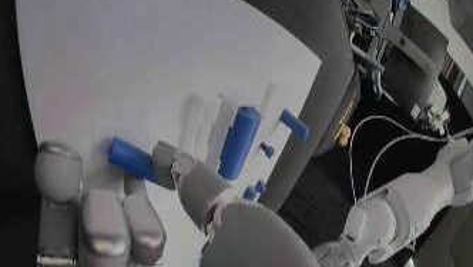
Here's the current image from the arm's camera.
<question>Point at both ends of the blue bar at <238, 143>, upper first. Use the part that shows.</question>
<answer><252, 107> and <225, 177></answer>
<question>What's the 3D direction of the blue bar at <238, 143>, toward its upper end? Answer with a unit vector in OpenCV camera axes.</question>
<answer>[0.39, -0.85, -0.34]</answer>
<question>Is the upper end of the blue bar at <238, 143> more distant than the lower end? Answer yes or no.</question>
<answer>No.</answer>
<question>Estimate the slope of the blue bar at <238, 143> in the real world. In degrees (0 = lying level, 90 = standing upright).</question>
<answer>1 degree.</answer>
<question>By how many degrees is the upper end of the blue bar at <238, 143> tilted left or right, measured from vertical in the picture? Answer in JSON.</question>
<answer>{"direction": "right", "degrees": 21}</answer>
